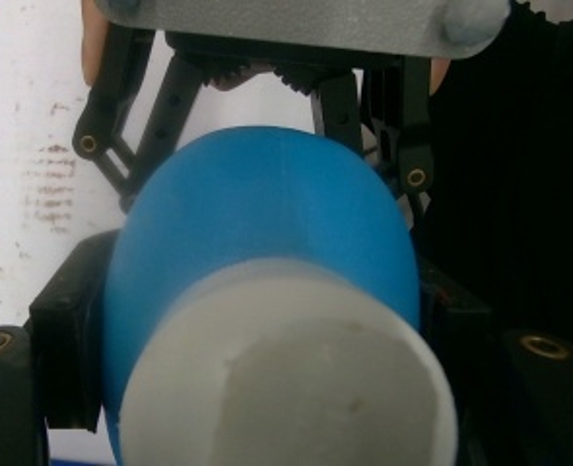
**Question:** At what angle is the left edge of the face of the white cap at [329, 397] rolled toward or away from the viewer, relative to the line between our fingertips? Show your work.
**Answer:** Normal (right, down, forward): (0.27, 0.02, -0.96)
Line between the fingertips: (0.98, 0.00, 0.21)
Result: 4 degrees toward the viewer.

